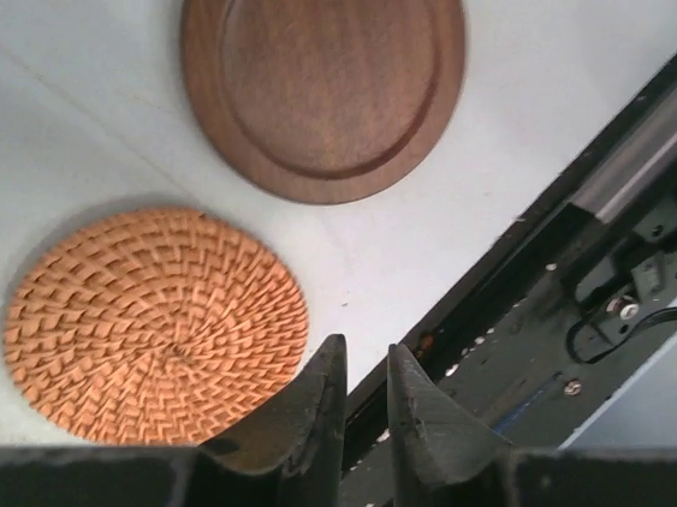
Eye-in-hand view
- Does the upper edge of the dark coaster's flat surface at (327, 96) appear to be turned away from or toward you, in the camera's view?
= Toward
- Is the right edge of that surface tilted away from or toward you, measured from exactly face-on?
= Away
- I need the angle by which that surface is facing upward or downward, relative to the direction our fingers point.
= 19° up
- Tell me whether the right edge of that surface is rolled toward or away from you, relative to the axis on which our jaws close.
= Away
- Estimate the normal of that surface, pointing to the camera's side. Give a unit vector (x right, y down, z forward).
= x=0.31, y=0.43, z=-0.85
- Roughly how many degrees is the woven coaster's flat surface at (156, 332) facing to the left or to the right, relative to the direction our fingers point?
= 23° right
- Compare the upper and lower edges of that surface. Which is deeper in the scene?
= Lower
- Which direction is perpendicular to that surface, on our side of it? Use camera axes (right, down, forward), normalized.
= x=0.33, y=0.44, z=-0.84
